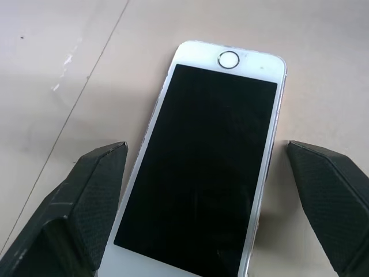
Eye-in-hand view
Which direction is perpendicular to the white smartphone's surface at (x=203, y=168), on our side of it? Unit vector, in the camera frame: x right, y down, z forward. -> x=-0.14, y=-0.32, z=-0.94
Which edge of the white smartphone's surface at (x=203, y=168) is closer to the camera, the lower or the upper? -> Lower.
